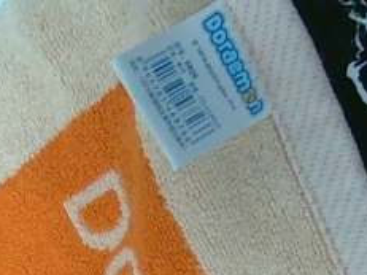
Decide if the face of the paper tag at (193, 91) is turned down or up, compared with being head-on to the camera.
up

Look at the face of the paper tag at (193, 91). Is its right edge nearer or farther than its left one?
farther

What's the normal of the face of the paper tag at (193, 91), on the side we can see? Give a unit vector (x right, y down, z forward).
(0.43, -0.37, -0.82)

